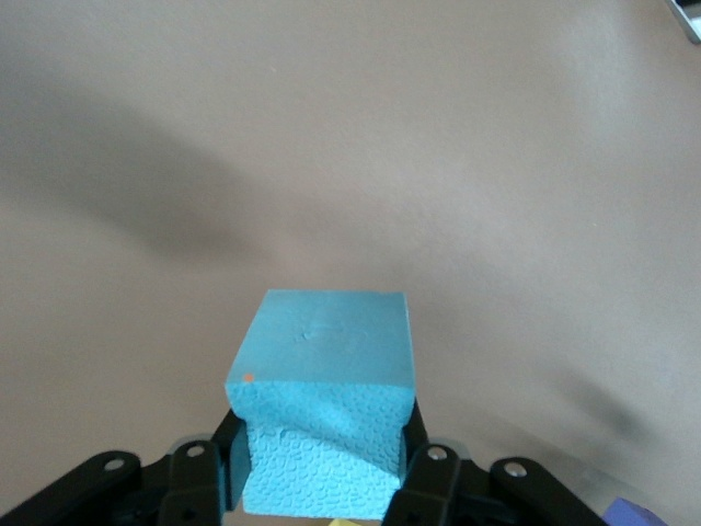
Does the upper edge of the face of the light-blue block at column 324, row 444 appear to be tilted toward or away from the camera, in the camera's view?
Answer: Toward the camera.
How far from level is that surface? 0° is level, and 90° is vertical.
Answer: 13 deg.
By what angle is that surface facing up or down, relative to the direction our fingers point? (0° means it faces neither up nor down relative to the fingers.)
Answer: Down by 17 deg.
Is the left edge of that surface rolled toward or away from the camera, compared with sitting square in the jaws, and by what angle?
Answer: Away from the camera by 2 deg.
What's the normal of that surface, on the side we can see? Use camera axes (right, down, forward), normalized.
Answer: [-0.04, 0.36, -0.93]
